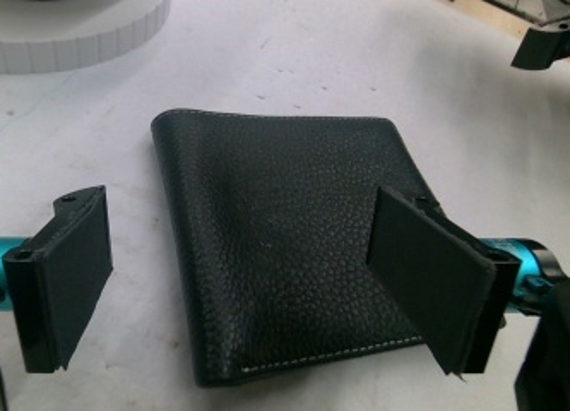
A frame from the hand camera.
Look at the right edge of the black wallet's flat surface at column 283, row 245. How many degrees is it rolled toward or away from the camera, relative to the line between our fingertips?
15° away

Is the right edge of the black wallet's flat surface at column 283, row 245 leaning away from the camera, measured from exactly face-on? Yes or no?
yes

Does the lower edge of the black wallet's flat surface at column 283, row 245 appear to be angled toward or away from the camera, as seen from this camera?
toward

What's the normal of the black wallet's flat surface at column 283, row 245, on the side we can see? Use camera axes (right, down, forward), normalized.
[0.41, -0.52, -0.75]

